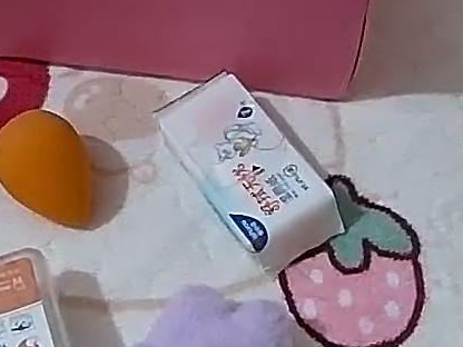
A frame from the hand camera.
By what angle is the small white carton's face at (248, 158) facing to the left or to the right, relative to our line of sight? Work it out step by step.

Normal (right, down, forward): x=-0.09, y=-0.50, z=-0.86
Result: 4 degrees left

